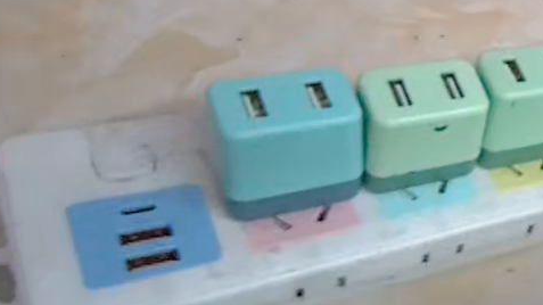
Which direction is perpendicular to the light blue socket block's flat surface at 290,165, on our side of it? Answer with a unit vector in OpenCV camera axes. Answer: (0.20, 0.73, -0.65)
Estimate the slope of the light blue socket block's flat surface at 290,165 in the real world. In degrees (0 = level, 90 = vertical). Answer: 89°
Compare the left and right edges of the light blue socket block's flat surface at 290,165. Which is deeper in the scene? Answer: the right edge
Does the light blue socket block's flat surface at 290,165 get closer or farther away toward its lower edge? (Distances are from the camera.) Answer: farther away
